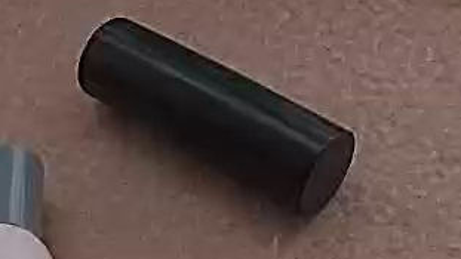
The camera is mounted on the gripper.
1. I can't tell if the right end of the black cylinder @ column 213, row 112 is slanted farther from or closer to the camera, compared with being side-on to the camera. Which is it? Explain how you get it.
Ends: right column 341, row 186; left column 85, row 40
Axis, left to right (right, down, forward): (0.78, 0.45, -0.44)
Result: Closer to the camera
